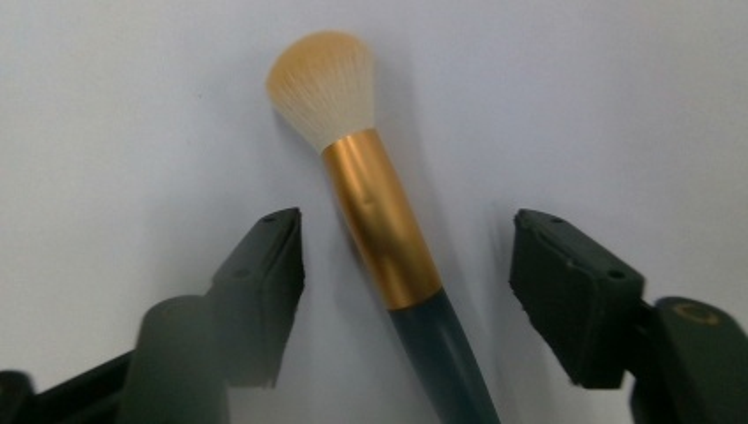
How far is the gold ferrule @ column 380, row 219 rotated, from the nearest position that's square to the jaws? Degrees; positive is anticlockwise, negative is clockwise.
22
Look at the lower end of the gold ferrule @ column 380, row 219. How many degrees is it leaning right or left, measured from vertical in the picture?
21 degrees right
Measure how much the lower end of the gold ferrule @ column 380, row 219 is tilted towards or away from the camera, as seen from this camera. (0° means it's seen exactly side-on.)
6 degrees away
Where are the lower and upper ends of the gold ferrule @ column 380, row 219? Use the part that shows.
column 413, row 304 and column 347, row 135
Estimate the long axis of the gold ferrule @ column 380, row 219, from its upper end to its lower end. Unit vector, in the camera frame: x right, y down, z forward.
[0.36, 0.93, 0.07]
